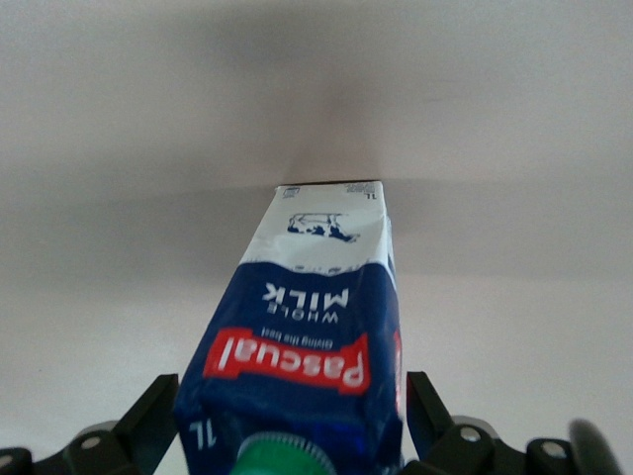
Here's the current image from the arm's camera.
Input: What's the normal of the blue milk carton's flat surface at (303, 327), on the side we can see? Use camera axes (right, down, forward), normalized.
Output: x=-0.03, y=-0.86, z=-0.52
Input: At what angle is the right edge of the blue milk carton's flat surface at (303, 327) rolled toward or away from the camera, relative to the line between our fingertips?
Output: Toward by 1 deg.
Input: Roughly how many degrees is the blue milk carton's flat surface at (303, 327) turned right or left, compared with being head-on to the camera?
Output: Left by 5 deg.
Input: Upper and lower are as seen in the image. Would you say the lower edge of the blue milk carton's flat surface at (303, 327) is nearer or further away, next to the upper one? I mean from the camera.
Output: Nearer.
